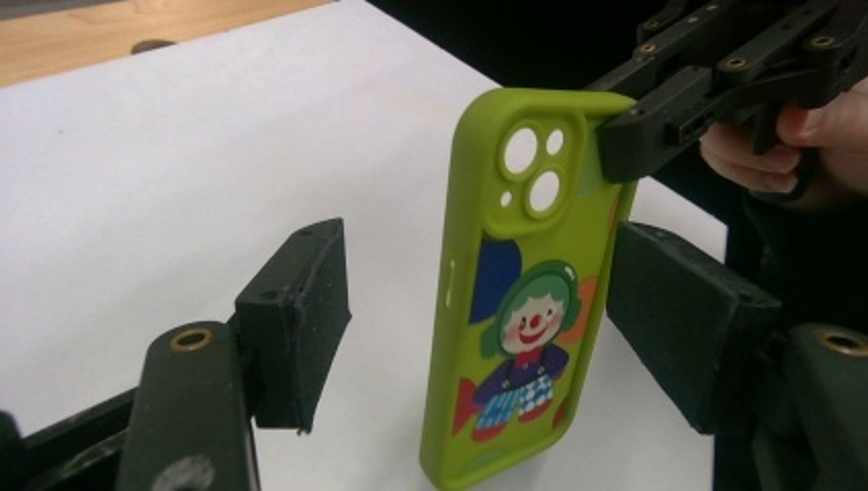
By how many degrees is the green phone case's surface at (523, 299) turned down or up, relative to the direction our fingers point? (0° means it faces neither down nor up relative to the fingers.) 10° down
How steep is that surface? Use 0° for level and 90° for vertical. 62°
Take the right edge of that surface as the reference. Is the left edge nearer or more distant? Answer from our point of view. Nearer
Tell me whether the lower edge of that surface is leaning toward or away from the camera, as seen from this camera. Away from the camera
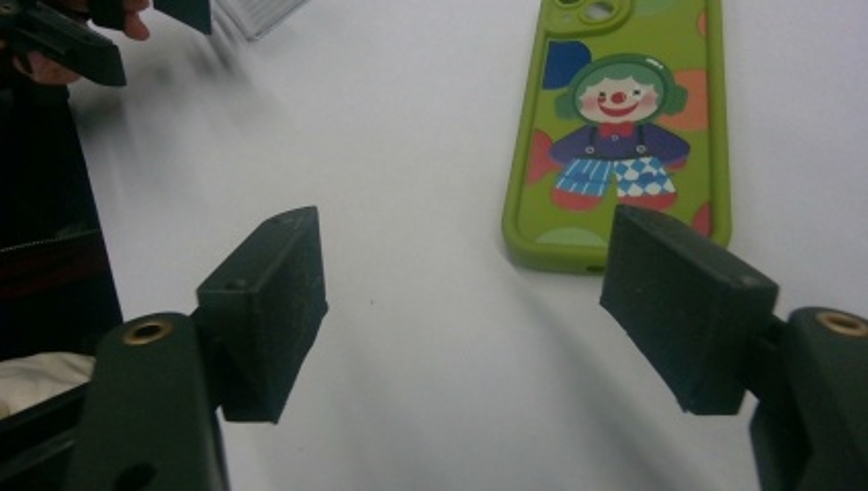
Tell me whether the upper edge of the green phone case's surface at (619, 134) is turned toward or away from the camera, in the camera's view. Away from the camera
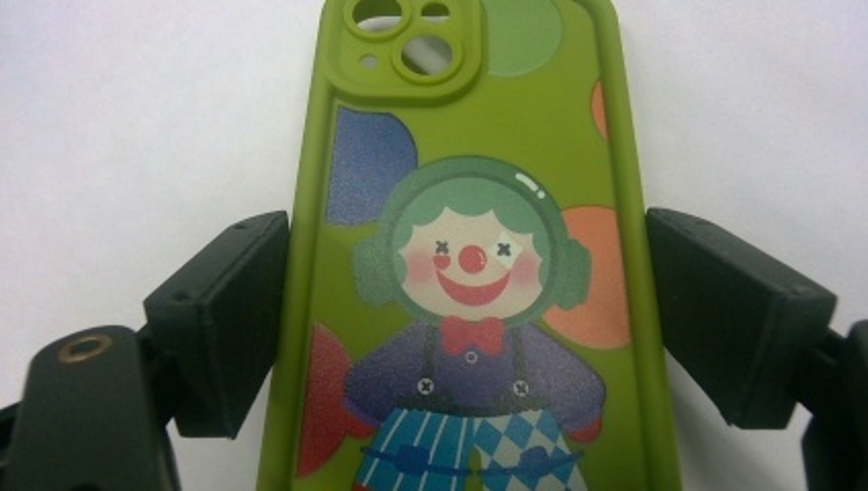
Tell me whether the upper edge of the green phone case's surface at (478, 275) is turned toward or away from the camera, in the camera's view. Away from the camera
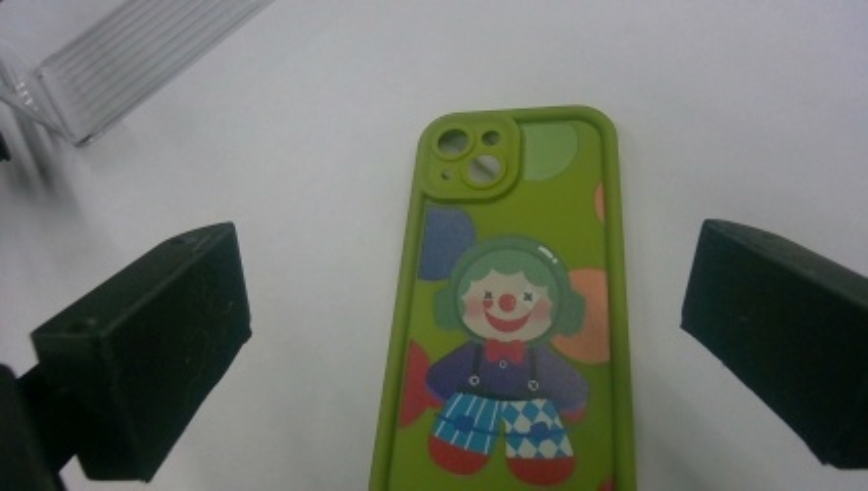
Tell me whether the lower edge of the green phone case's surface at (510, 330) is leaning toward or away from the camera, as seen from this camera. Toward the camera
